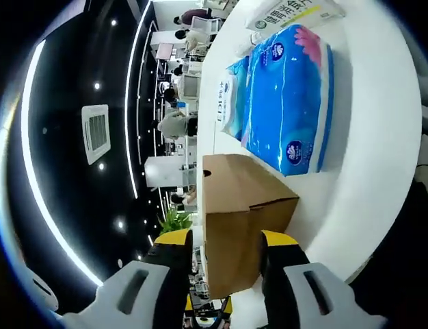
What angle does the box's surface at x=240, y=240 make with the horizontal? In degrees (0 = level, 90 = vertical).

88°

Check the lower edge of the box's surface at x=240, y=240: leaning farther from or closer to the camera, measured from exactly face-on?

farther

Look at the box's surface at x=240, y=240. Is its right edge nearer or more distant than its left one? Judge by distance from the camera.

more distant

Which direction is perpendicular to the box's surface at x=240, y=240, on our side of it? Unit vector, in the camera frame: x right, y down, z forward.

x=0.26, y=0.35, z=-0.90

